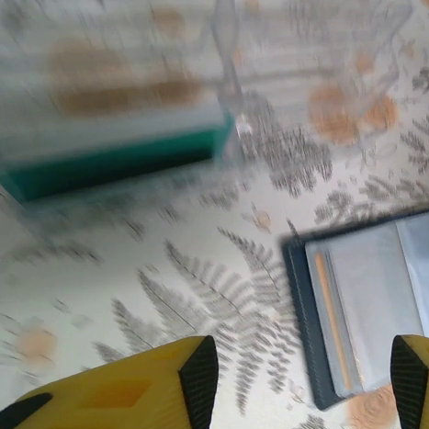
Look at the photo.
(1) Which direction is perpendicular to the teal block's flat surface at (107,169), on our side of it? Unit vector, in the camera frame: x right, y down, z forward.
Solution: x=0.35, y=0.92, z=-0.19
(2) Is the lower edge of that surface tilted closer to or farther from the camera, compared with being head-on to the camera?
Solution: farther from the camera
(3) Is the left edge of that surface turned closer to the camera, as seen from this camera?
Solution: yes
